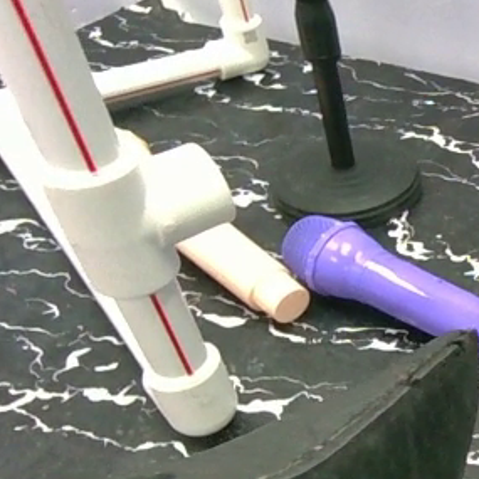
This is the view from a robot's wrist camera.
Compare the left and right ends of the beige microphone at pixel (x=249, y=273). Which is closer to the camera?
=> Right
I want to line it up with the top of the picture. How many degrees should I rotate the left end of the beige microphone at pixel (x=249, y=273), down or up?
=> Turn it down by 39 degrees
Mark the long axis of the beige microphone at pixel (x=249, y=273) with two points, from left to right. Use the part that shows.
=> (x=194, y=229) and (x=300, y=314)
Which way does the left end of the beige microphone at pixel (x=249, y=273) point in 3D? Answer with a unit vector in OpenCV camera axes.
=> (-0.55, -0.49, 0.67)
